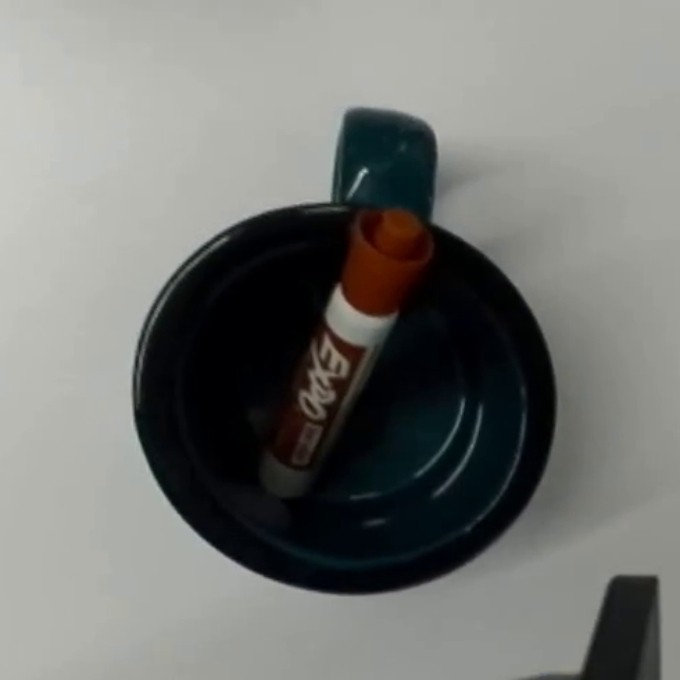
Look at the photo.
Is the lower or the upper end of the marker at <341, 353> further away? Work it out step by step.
Ends: upper <407, 210>; lower <275, 496>
Axis, lower to upper (right, down, forward): x=0.29, y=-0.66, z=-0.70
Result: Lower.

